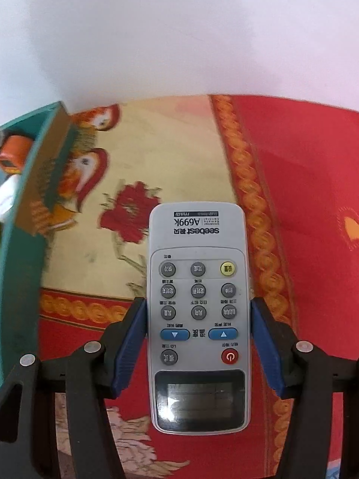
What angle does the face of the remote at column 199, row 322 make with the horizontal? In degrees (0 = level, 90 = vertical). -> 4°
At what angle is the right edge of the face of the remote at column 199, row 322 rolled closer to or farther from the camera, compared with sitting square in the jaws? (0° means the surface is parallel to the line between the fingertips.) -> closer to the camera by 1°
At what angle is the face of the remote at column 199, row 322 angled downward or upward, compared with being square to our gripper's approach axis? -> upward by 30°
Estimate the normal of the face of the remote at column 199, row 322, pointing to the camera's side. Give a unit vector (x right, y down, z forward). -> x=-0.09, y=-0.28, z=-0.95
